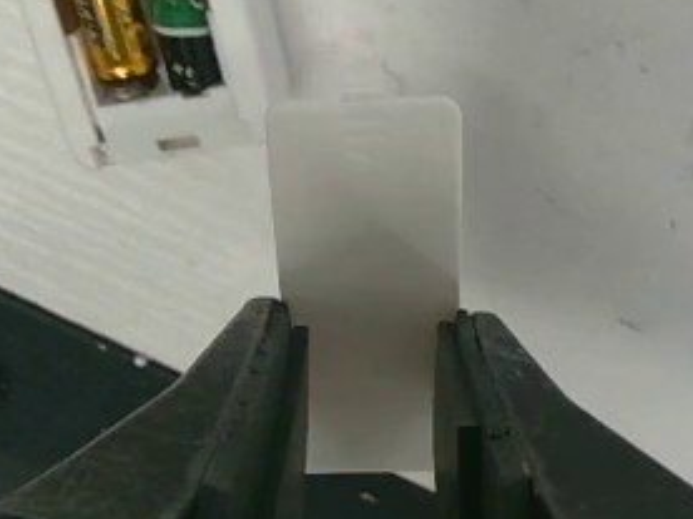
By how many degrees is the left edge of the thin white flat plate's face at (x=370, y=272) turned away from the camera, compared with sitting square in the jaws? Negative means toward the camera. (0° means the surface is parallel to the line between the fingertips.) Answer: 1
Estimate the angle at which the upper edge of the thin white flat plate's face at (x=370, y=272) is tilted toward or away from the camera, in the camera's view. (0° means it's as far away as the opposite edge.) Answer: 35° toward the camera.
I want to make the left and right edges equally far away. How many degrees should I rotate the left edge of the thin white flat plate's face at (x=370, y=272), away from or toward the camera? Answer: Turn it 2° toward the camera.
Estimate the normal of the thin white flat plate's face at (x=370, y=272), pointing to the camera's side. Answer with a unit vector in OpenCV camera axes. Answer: x=-0.05, y=0.56, z=-0.83
